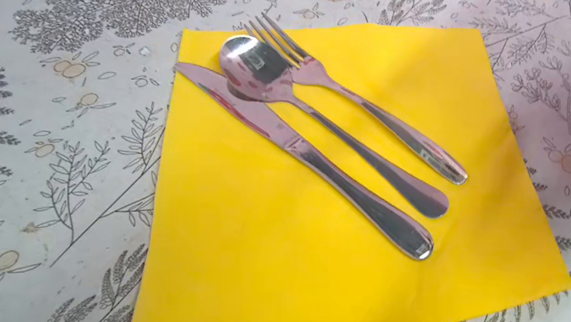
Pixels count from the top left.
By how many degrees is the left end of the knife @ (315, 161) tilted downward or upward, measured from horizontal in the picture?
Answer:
up by 38 degrees
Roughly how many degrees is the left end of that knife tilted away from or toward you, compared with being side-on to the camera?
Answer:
away by 27 degrees
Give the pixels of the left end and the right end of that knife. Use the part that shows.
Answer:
(181, 58) and (432, 251)
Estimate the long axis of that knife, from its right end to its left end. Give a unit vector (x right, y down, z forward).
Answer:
x=-0.70, y=-0.55, z=0.46
